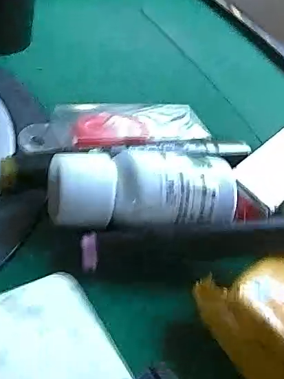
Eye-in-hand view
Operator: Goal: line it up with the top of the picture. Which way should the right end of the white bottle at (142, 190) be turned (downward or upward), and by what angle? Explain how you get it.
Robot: Ends: right (236, 189); left (47, 194)
Result: Turn it 2° down
